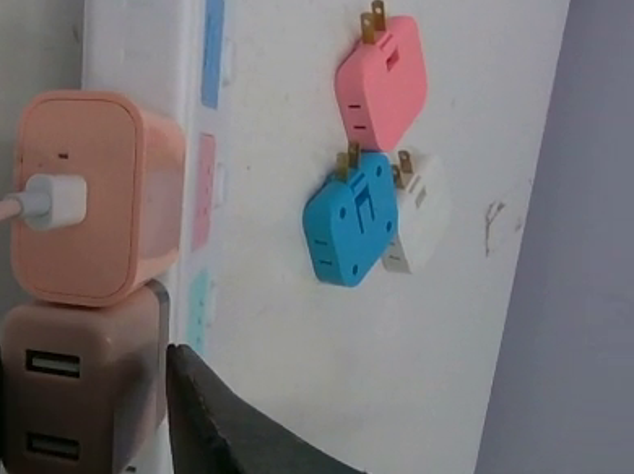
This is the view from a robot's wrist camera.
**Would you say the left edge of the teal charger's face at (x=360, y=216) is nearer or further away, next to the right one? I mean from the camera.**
Nearer

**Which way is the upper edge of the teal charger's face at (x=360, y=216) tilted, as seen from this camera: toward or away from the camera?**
Toward

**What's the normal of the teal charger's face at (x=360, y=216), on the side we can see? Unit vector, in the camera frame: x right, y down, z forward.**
x=0.84, y=0.11, z=-0.53

